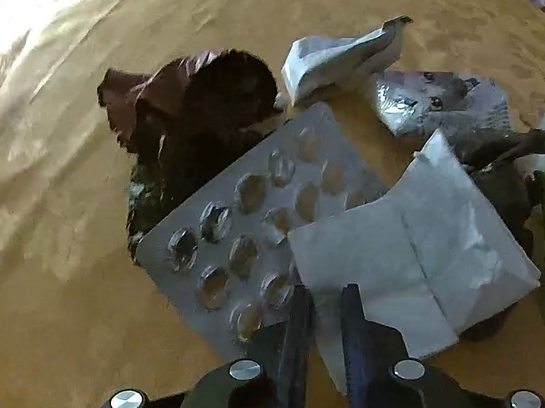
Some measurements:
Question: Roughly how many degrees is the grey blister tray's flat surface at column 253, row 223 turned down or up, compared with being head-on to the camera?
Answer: Up by 6°.

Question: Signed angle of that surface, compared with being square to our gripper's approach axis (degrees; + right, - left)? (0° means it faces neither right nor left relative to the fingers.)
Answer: 34

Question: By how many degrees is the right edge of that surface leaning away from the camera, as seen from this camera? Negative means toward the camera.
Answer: 22

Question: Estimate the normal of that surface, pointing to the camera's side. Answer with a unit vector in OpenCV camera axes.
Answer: (0.42, -0.15, -0.90)

